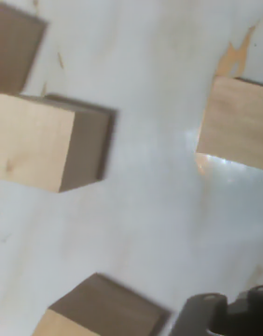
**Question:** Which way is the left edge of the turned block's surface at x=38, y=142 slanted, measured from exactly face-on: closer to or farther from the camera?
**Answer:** Farther

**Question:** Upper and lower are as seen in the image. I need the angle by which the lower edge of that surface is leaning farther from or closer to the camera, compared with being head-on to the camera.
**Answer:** Farther by 5 degrees

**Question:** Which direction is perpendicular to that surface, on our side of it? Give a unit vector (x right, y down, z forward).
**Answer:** [-0.32, 0.12, -0.94]

